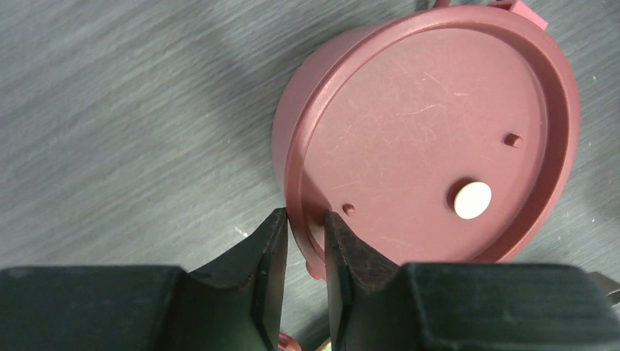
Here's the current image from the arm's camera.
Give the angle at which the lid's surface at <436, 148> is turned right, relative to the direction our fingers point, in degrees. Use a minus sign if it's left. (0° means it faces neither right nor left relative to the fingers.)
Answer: 13
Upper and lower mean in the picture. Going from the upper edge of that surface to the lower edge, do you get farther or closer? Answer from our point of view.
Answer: farther
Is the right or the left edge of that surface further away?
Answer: the right edge
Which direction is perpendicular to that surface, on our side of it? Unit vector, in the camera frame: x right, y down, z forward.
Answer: (0.20, 0.38, -0.90)
